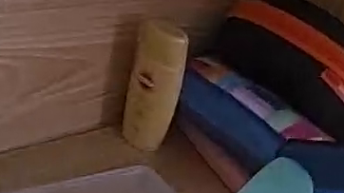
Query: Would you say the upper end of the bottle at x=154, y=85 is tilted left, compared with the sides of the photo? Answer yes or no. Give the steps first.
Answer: Ends: upper x=166, y=21; lower x=139, y=150
Result: No.
